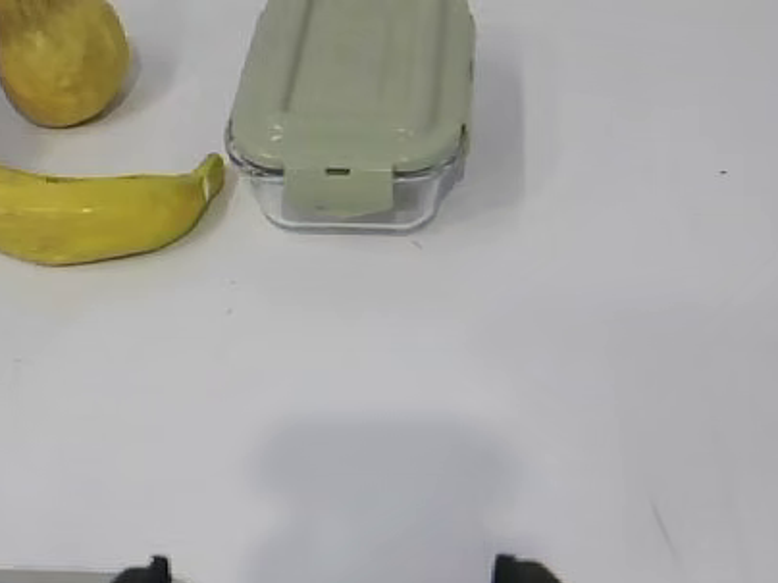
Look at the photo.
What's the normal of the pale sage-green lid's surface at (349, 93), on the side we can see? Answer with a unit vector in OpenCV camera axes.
[-0.01, -0.65, -0.76]
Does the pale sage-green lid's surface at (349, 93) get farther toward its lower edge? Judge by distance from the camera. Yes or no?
no
